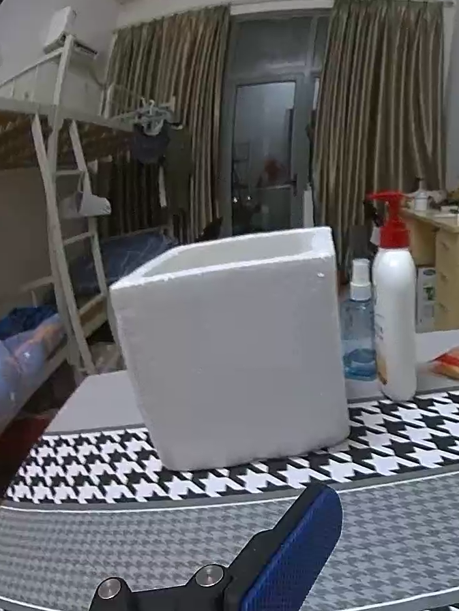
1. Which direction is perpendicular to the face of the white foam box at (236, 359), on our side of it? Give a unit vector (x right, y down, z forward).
[-0.17, 0.31, -0.93]
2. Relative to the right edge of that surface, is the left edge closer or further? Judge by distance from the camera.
Further
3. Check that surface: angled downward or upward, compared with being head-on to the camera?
Down
